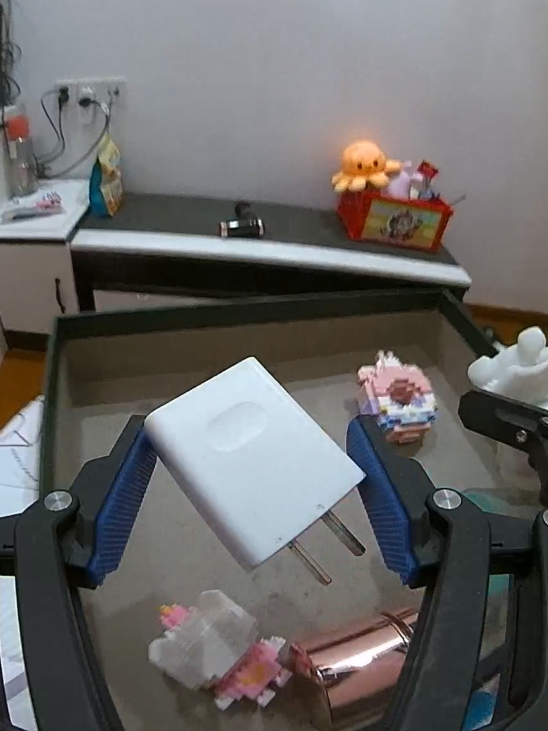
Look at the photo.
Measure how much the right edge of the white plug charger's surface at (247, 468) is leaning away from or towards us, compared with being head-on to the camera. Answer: 5 degrees away from us
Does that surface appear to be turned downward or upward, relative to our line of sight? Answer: Upward
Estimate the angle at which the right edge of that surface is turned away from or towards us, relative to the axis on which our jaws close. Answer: 4 degrees away from us
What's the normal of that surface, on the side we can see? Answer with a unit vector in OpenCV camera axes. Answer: [0.13, -0.61, -0.78]
